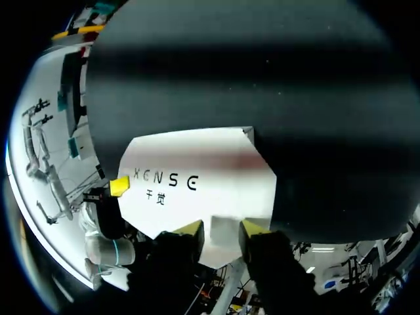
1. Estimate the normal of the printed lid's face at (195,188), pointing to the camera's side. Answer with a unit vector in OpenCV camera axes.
x=-0.45, y=-0.20, z=-0.87
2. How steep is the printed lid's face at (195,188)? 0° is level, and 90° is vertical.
33°.
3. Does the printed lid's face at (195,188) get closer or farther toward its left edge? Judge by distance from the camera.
Farther.
